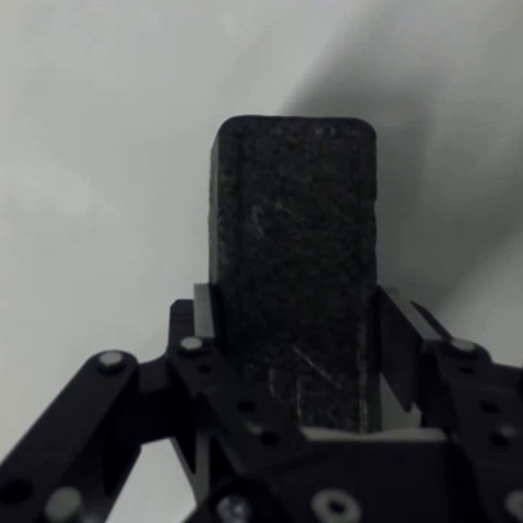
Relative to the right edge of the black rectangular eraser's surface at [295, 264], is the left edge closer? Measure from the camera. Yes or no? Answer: Yes.
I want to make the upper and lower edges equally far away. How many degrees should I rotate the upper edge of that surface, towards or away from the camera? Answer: Turn it towards the camera by 5°.
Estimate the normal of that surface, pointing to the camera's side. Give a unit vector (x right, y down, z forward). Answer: x=0.10, y=-0.08, z=-0.99
